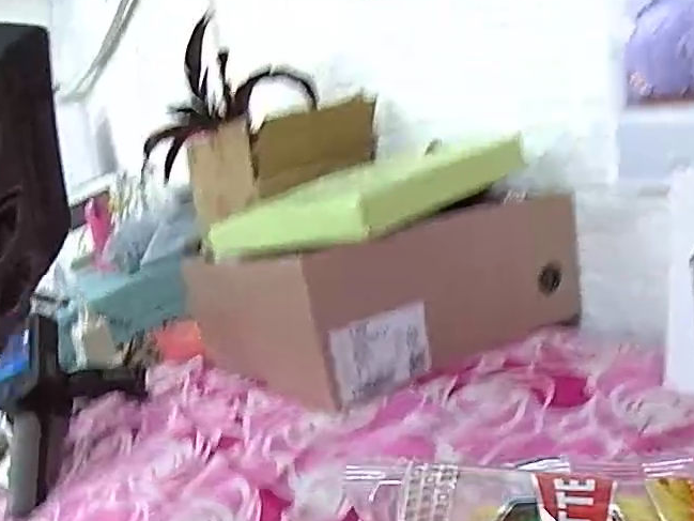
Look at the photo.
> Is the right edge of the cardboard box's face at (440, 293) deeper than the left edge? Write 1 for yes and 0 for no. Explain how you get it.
Normal (right, down, forward): x=0.48, y=0.06, z=-0.88
Result: 1
